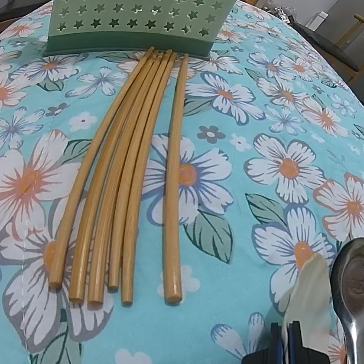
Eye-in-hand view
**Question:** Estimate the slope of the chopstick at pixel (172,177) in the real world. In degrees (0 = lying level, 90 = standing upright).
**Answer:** 0 degrees.

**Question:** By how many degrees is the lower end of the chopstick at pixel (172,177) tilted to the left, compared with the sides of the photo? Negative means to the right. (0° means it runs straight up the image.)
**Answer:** 3

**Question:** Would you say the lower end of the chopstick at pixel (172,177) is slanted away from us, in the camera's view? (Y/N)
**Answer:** N

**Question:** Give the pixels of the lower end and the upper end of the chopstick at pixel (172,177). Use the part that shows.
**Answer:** (174,303) and (186,54)

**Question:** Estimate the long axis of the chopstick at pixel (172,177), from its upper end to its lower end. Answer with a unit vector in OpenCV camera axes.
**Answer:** [0.01, 0.75, -0.66]

